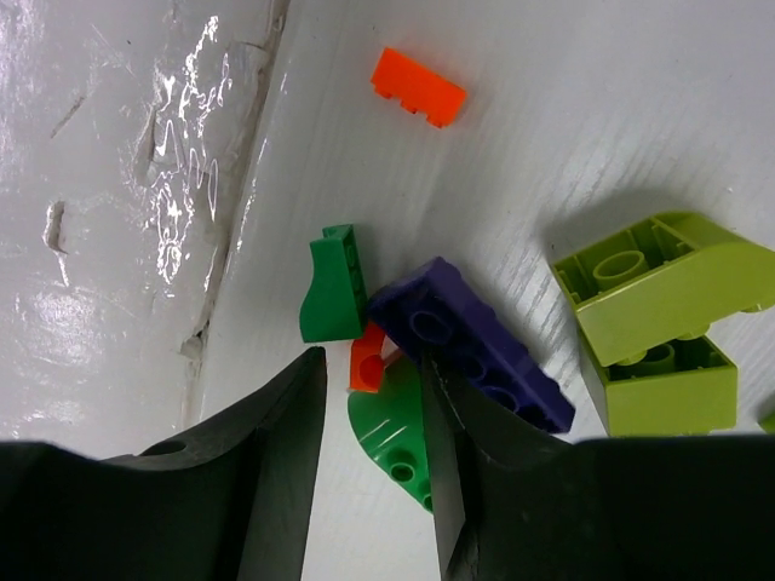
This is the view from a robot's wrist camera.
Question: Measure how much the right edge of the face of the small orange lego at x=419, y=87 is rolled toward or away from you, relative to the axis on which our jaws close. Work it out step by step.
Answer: Normal (right, down, forward): [-0.17, 0.41, -0.90]
Line between the fingertips: [1.00, -0.01, -0.01]
Result: 9° toward me.

